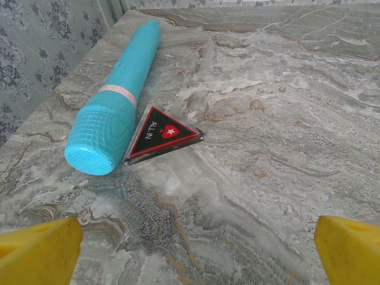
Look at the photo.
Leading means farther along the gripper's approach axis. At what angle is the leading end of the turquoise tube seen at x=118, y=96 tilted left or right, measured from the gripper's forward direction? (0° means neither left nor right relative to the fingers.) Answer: 4° right
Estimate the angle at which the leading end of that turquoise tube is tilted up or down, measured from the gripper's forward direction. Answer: 22° up
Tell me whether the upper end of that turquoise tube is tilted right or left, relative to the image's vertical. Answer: right
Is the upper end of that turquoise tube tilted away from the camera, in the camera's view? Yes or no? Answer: yes
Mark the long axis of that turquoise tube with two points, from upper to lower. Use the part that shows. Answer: x=154, y=20 and x=83, y=172
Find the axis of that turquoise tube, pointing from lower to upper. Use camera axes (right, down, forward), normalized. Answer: [0.08, -0.74, 0.67]
